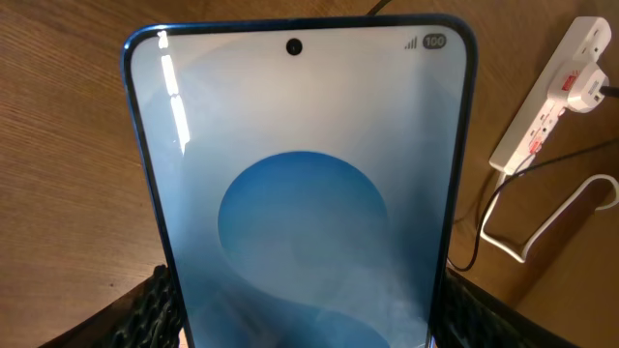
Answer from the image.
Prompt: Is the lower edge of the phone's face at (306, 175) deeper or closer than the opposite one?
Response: deeper

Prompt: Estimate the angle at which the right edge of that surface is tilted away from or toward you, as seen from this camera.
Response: 3° toward me

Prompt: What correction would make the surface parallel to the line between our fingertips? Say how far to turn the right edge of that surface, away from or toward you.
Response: turn it 2° away from me

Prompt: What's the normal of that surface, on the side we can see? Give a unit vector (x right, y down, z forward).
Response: (-0.03, 0.36, -0.93)

